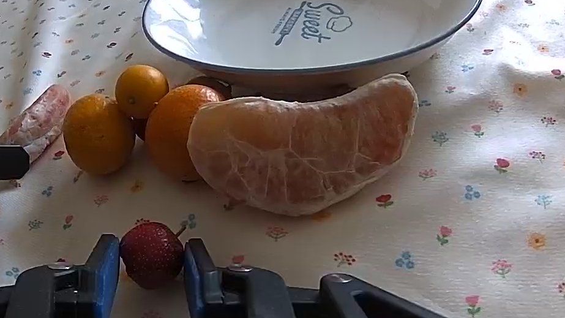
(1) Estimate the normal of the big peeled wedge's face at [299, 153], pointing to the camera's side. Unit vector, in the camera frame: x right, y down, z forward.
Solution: (0.15, 0.08, -0.99)
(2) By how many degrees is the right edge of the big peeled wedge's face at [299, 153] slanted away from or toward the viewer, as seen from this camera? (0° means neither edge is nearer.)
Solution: 11° away
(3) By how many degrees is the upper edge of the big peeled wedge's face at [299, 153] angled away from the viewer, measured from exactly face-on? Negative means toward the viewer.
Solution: -4
